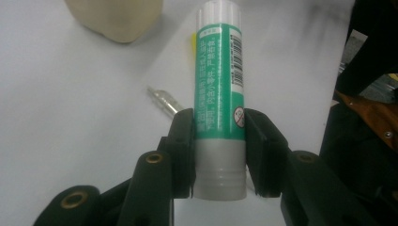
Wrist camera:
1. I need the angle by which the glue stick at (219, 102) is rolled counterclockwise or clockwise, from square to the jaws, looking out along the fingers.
0 degrees
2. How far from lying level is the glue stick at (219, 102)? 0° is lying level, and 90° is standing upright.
15 degrees
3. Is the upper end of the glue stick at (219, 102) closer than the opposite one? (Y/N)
N
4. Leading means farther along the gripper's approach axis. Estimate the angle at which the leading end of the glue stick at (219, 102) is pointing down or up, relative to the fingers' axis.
62 degrees up
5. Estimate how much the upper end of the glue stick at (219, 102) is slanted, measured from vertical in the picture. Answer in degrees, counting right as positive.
-1
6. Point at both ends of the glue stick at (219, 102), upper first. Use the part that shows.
(216, 0) and (221, 199)
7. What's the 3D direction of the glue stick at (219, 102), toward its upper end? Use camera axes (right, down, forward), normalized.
x=-0.01, y=-0.98, z=0.18
